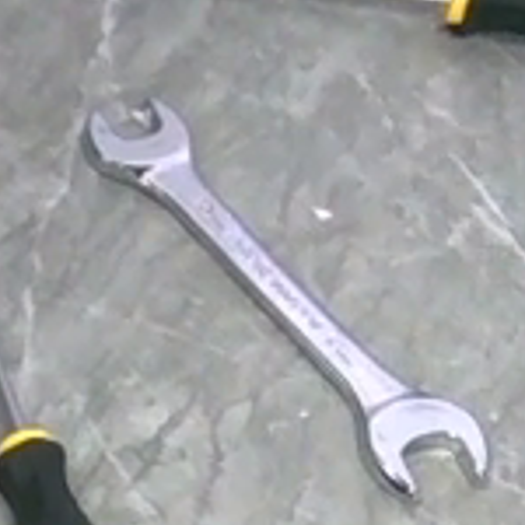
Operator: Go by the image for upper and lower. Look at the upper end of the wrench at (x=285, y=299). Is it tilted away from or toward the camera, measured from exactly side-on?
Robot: Away from the camera.
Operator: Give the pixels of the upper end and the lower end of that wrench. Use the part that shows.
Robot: (x=100, y=104) and (x=466, y=493)
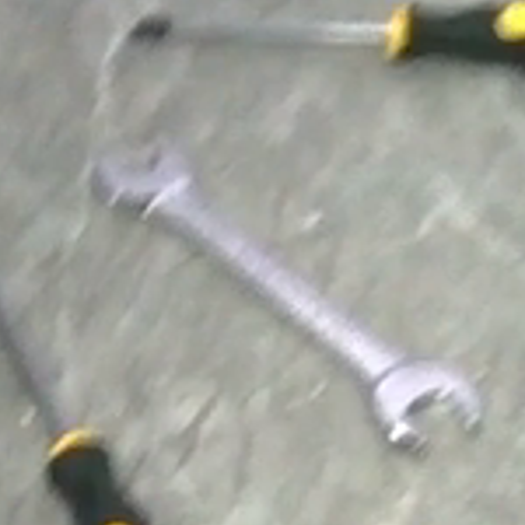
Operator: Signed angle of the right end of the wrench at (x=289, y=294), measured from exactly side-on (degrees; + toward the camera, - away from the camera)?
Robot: 27
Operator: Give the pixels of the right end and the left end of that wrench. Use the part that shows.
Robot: (x=466, y=439) and (x=107, y=146)
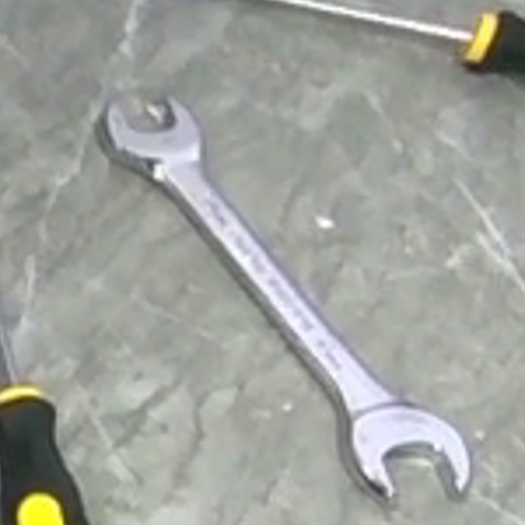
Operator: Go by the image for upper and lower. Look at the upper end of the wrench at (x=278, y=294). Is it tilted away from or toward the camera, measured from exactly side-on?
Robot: Away from the camera.
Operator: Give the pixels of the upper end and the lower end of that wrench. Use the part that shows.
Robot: (x=120, y=94) and (x=444, y=506)
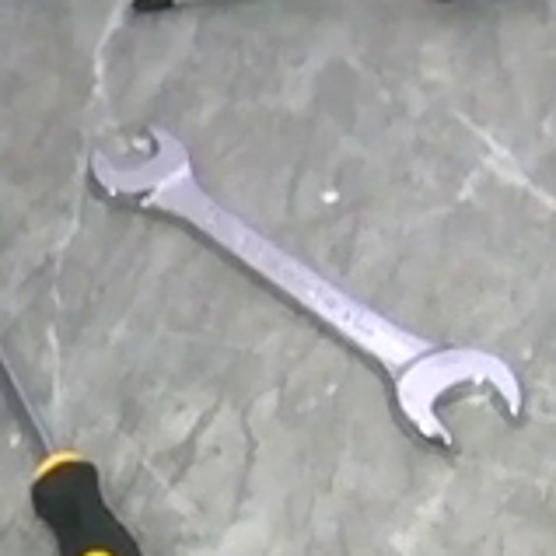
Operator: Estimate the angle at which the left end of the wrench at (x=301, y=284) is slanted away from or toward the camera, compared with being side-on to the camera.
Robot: 30° away from the camera.
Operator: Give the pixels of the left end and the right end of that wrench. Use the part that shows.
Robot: (x=103, y=135) and (x=501, y=434)
